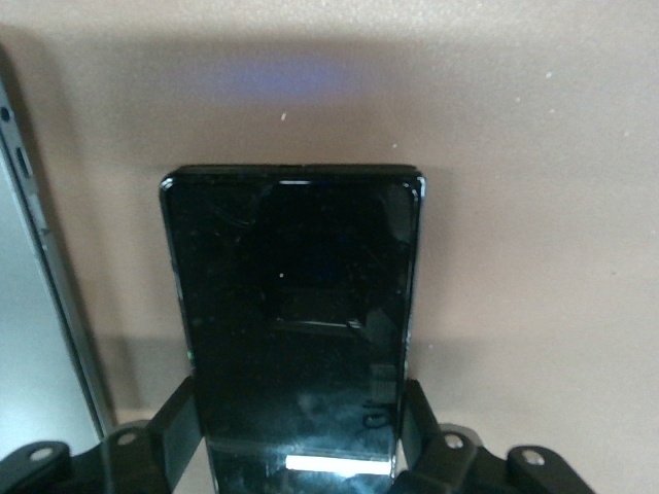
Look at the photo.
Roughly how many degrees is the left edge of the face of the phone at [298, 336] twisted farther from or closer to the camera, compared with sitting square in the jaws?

4° farther

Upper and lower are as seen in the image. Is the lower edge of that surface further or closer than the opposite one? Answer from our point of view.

further

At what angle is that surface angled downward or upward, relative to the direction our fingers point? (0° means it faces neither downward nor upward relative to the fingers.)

16° down

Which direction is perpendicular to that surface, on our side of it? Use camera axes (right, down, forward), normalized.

x=-0.06, y=0.37, z=-0.93

